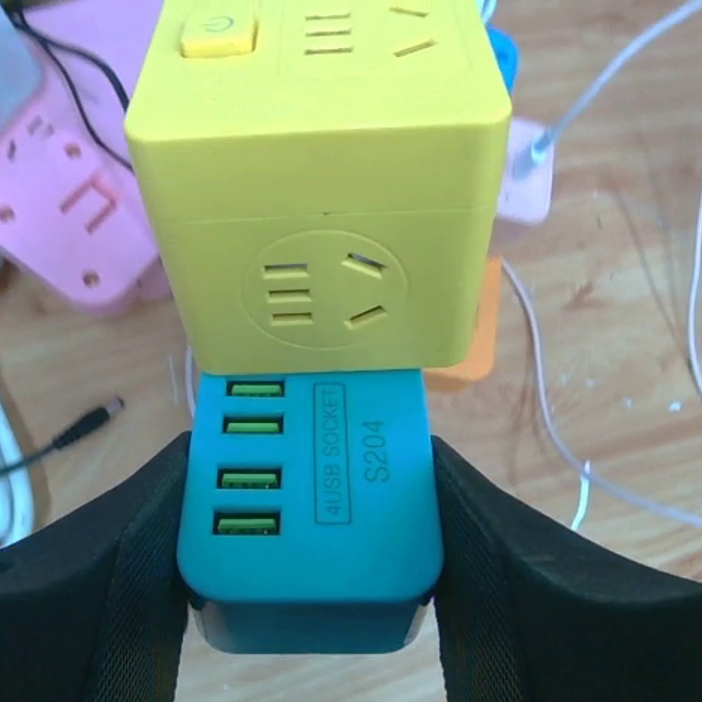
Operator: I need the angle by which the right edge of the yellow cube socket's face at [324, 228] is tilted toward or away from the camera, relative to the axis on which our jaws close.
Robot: 2° away
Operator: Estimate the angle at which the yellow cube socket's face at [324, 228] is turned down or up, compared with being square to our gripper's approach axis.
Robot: 1° down
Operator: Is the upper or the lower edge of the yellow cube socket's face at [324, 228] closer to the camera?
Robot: upper
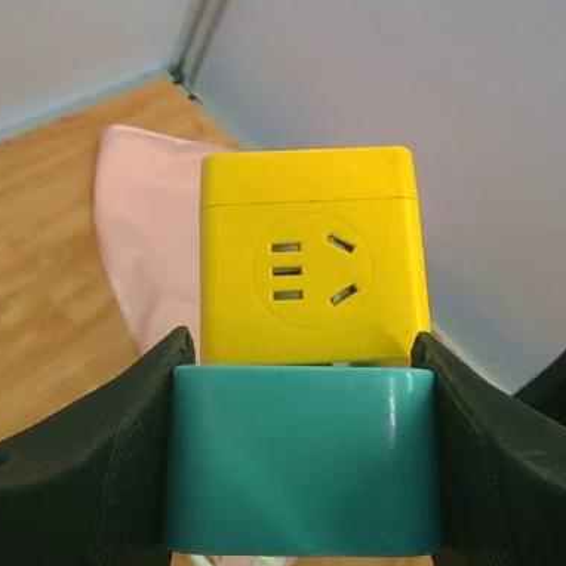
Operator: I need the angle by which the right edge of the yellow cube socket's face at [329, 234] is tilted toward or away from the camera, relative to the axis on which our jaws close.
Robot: 0°
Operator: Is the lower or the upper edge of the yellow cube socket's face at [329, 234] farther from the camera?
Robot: upper
